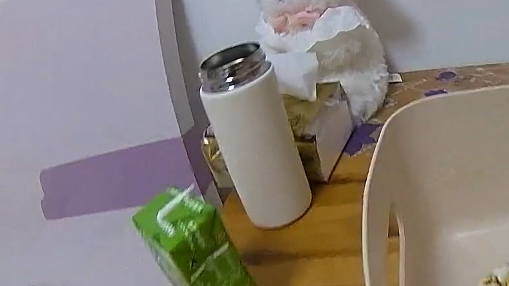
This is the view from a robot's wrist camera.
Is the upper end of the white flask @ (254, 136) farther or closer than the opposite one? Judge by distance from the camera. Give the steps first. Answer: Ends: upper (231, 47); lower (284, 225)
Axis, lower to upper (right, down, forward): [-0.28, -0.85, -0.45]
Result: Closer
